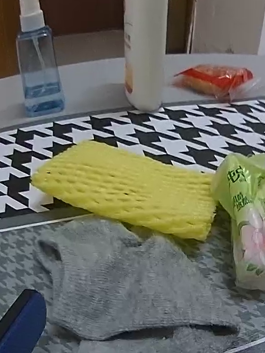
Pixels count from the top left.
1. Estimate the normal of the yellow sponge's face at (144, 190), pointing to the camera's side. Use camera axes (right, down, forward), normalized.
x=0.07, y=-0.84, z=-0.54
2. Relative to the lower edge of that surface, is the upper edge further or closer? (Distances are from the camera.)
further
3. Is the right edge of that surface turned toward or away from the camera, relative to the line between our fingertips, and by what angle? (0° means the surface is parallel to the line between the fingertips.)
6° away from the camera
